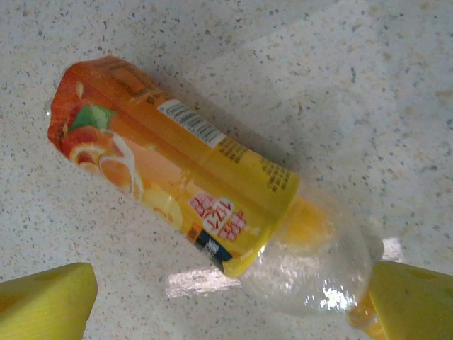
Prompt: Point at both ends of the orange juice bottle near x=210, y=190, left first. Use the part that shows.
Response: x=62, y=76 and x=358, y=302

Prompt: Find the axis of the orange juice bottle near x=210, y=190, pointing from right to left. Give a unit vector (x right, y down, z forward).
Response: [-0.80, -0.60, 0.09]

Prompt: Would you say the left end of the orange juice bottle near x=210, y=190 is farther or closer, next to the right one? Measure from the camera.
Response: farther

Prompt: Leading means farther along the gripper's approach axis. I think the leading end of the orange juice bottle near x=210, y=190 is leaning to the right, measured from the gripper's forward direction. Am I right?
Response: no

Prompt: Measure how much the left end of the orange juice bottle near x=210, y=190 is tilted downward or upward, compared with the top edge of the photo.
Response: 37° upward

